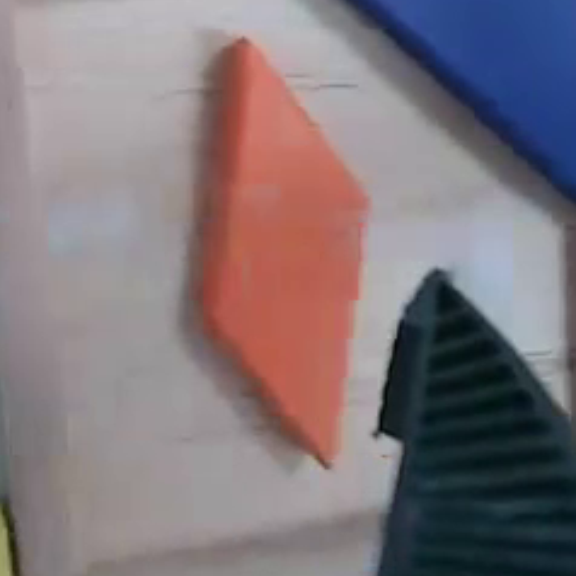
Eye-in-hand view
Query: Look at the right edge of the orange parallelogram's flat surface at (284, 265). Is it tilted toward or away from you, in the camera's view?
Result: away from me
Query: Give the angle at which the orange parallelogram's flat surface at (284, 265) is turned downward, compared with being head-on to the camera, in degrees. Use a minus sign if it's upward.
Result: 8
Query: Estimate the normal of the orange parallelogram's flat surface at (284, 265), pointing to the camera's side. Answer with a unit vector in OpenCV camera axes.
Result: x=0.50, y=0.14, z=-0.85
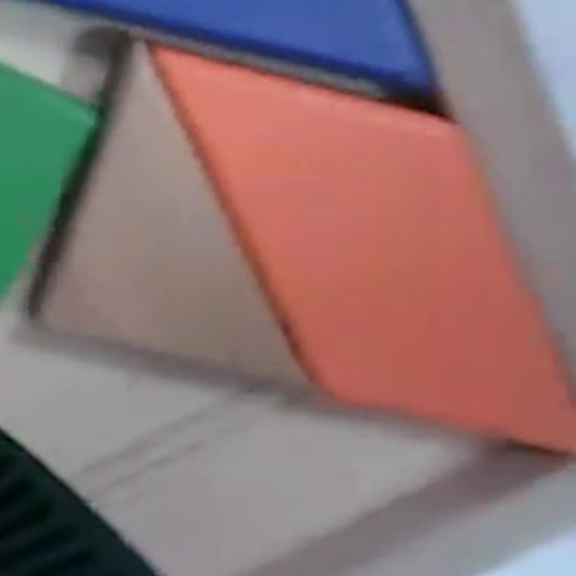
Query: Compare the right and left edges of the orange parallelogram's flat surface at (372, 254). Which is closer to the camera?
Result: the left edge
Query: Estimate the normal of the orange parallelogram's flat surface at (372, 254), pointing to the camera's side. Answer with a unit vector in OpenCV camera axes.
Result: x=0.37, y=0.38, z=-0.85
